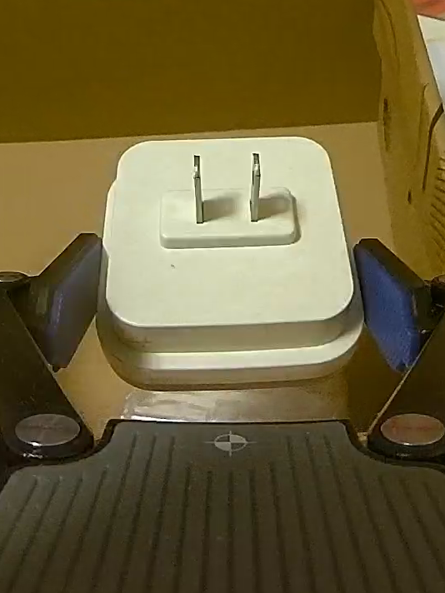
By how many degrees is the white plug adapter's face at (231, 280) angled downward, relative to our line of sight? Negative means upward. -32
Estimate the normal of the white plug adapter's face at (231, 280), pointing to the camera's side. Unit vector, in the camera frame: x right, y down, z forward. (-0.01, -0.50, -0.86)
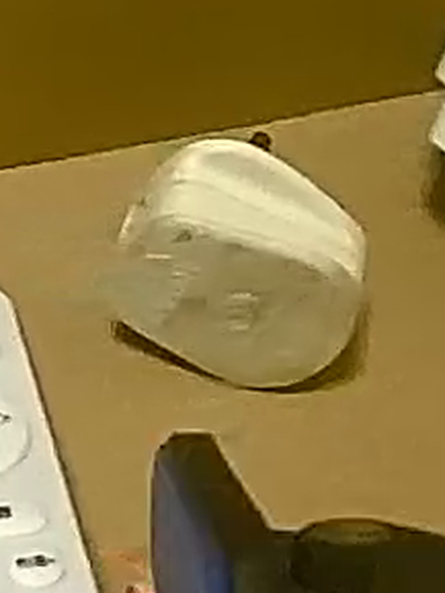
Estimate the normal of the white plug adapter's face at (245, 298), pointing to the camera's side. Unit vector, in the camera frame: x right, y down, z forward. (-0.11, 0.71, -0.69)
